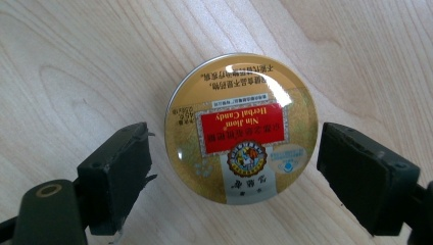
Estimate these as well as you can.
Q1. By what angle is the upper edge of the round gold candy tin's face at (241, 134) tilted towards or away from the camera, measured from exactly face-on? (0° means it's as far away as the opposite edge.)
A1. Towards the camera by 14 deg

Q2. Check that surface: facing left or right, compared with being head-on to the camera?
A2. Right

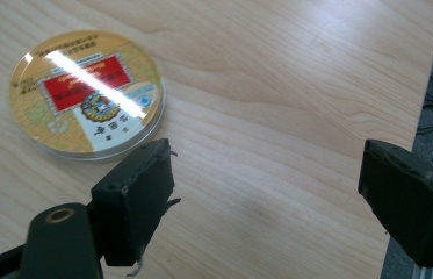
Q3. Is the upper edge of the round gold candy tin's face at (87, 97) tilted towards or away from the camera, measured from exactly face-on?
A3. Away from the camera

